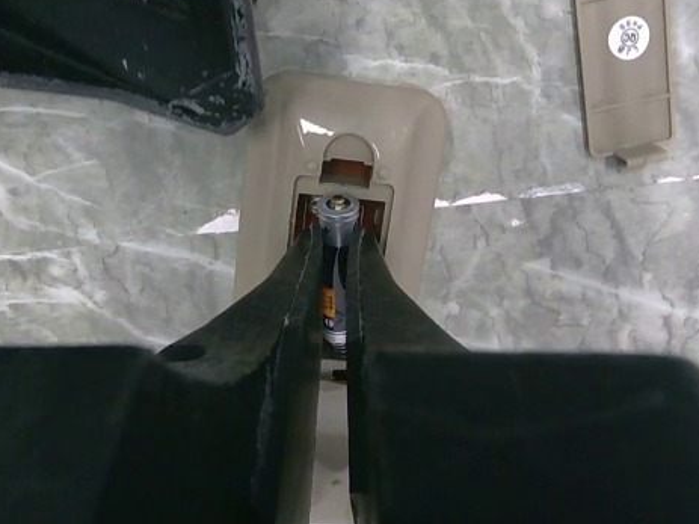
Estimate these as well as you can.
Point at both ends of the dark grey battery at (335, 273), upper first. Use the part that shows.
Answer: (339, 195) and (331, 355)
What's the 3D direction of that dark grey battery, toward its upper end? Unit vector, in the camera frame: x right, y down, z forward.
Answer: x=0.05, y=-0.86, z=-0.51
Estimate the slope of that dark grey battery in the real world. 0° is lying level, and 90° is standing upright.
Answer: 6 degrees
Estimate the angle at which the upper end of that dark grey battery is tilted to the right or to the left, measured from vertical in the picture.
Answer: Right by 3 degrees
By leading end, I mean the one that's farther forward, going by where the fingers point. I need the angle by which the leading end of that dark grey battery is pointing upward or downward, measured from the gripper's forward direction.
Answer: Up by 61 degrees
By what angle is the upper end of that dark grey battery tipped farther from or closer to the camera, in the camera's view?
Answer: Closer by 32 degrees
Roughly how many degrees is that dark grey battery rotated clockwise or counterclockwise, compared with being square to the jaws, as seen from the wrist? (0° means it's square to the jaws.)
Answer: CW by 4 degrees
